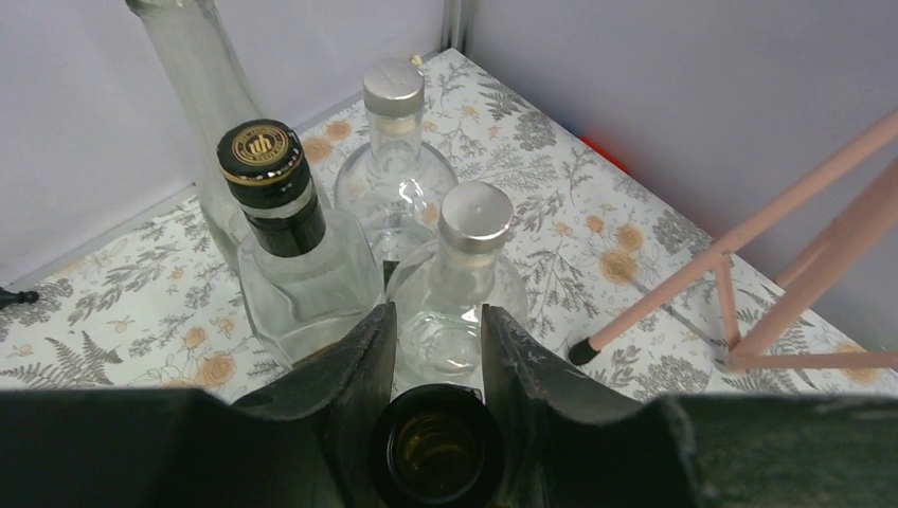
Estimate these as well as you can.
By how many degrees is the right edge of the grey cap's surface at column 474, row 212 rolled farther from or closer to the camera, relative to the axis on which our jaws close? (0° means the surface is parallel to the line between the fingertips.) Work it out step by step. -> Normal (right, down, forward): x=0.00, y=-0.45, z=-0.89
Line between the fingertips: x=1.00, y=0.00, z=0.00
Result: 0 degrees.
